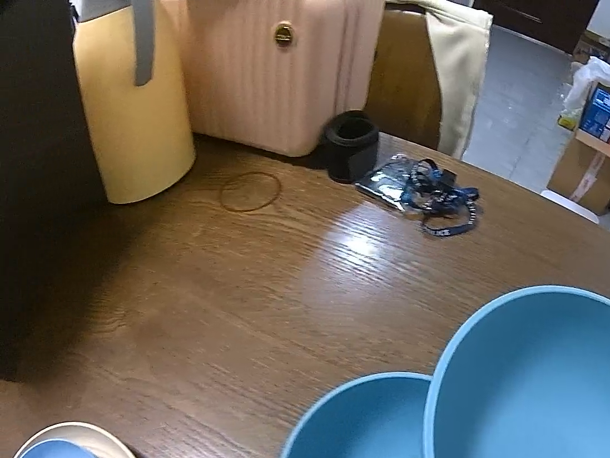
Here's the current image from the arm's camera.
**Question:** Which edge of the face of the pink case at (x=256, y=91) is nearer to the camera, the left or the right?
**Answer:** Right

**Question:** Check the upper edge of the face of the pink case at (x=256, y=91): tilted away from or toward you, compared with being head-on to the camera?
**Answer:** Toward

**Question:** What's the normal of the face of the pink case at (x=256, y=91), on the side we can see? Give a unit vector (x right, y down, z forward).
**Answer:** x=-0.50, y=0.60, z=-0.62

